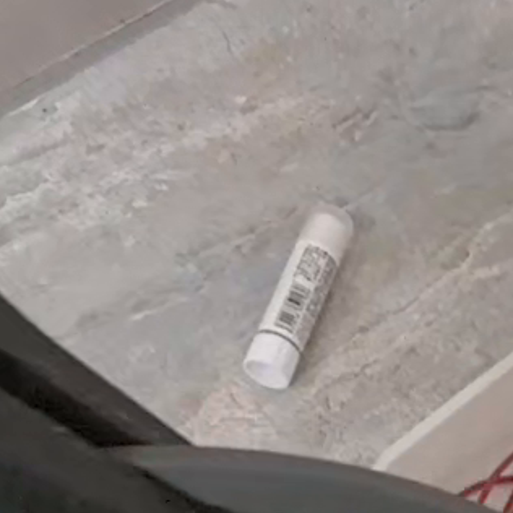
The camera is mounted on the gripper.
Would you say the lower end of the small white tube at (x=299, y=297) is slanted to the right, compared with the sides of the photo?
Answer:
No
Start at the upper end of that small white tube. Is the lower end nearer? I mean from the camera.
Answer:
Yes
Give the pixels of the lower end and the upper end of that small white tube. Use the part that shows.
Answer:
(x=261, y=386) and (x=337, y=208)
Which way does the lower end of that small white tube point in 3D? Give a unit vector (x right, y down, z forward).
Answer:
(-0.38, 0.78, -0.49)
